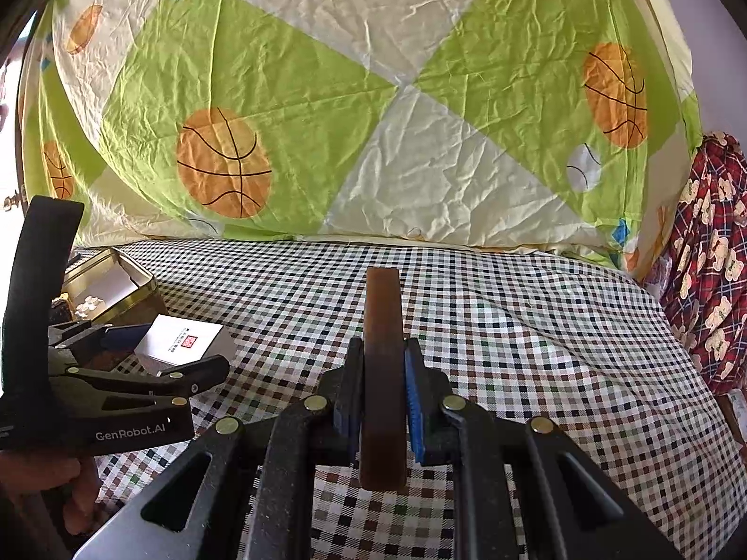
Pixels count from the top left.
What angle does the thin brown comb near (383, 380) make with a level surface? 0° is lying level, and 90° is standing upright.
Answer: 17 deg
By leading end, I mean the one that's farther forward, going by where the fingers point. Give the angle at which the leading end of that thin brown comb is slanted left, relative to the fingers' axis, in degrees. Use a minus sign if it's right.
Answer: 0
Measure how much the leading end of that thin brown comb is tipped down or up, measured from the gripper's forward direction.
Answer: Up by 33 deg
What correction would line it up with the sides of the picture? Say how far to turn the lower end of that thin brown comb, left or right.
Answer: 0 deg
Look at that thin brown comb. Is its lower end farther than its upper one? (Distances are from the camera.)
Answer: No
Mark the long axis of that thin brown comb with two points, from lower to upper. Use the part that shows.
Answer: (383, 491) and (383, 267)
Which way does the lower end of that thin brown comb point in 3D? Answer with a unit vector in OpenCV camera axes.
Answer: [-0.02, 0.76, -0.65]
